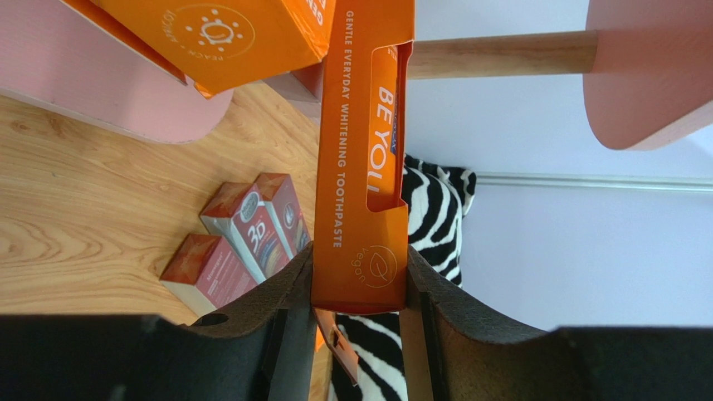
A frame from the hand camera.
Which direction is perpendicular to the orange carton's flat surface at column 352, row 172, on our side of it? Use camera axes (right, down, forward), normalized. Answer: [-0.05, -0.17, -0.99]
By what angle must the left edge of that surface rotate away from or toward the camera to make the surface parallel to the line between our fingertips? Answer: Turn it 2° toward the camera.
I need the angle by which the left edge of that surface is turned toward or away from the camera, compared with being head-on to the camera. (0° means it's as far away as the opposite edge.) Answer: 3° away from the camera.
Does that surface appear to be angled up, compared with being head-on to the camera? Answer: Yes.
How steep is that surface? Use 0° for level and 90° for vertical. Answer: 77°.
